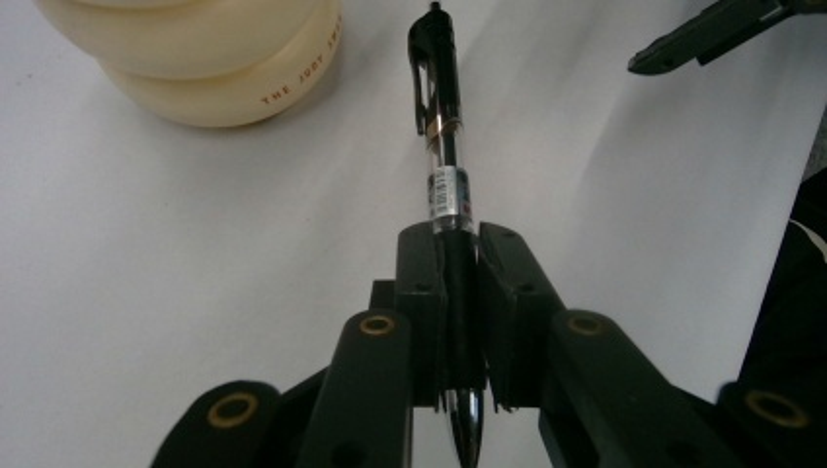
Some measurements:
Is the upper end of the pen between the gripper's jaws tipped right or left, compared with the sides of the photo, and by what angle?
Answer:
5° left
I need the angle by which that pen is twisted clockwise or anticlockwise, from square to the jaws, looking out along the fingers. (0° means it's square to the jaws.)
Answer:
4° anticlockwise
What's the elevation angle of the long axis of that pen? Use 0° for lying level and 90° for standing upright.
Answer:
5°
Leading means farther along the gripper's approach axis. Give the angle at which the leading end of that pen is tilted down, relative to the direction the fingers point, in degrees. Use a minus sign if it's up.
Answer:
-51
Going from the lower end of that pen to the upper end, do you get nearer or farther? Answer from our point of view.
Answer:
Farther
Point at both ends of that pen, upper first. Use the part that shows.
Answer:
column 429, row 3 and column 474, row 466
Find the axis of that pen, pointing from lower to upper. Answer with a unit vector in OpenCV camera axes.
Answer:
x=-0.06, y=-0.93, z=0.36
